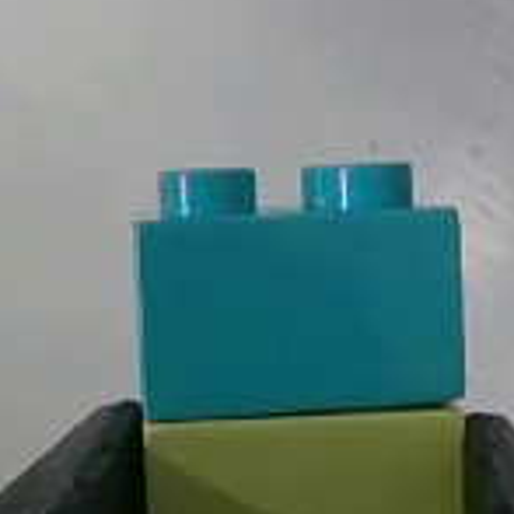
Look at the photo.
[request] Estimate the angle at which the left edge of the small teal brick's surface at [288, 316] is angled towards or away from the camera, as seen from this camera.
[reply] Towards by 4 degrees.
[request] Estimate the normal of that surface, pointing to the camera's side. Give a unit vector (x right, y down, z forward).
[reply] [0.04, -0.01, -1.00]
